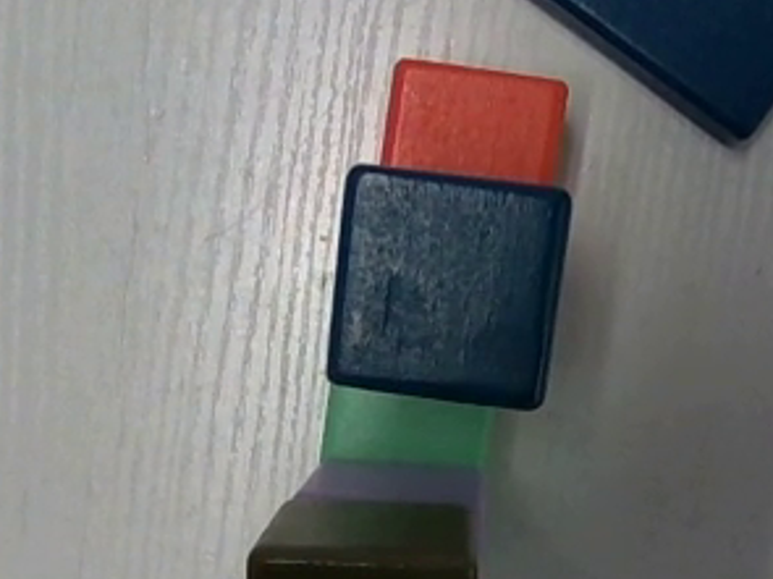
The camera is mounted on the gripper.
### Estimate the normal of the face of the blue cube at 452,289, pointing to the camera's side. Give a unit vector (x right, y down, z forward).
x=-0.10, y=0.01, z=-1.00

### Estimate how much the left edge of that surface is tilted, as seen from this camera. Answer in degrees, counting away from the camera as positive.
2

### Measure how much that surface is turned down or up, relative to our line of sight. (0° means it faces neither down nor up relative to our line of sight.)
0 degrees

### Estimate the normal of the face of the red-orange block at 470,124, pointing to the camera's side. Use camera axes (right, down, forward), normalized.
x=-0.10, y=0.00, z=-0.99

